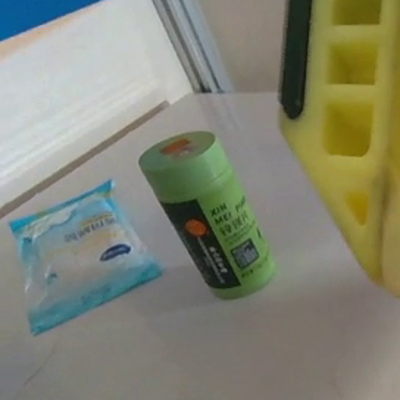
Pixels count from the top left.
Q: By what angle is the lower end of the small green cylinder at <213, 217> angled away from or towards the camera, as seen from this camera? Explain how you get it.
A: Ends: lower <250, 293>; upper <174, 136>
Axis, upper to lower (right, down, forward): [0.36, 0.84, 0.40]
Result: 26 deg away from the camera
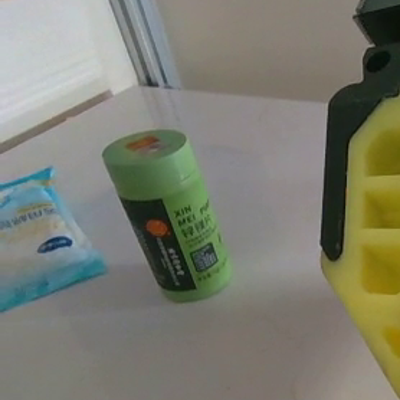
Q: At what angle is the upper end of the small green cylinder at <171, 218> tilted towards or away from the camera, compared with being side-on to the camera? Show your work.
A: Ends: upper <138, 132>; lower <202, 300>
Axis, lower to upper (right, down, forward): [-0.25, -0.87, -0.43]
Result: 27 deg towards the camera
